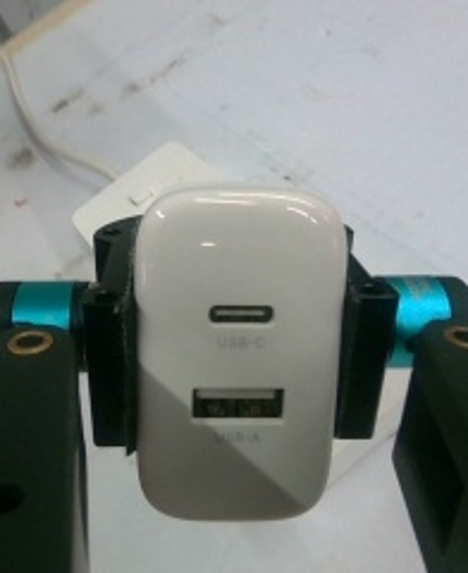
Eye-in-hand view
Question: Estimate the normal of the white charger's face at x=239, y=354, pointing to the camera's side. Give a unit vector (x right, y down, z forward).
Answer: [0.07, 0.18, -0.98]

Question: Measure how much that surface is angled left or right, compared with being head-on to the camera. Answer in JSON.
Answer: {"direction": "right", "degrees": 4}

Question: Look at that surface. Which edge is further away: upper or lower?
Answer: Lower.

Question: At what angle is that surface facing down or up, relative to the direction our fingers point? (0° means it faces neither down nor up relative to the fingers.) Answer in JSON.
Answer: {"direction": "up", "degrees": 8}

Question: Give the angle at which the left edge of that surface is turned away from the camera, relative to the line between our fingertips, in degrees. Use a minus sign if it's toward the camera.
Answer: 3

